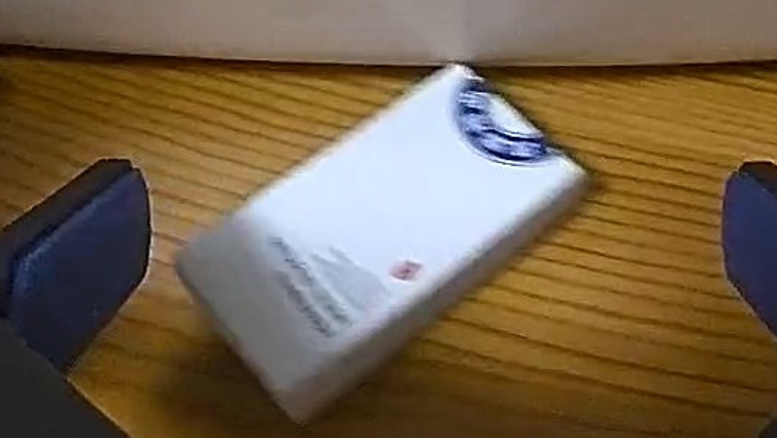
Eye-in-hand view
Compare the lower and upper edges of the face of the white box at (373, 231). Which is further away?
The upper edge
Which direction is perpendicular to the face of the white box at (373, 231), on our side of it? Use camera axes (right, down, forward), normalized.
[-0.09, -0.43, -0.90]
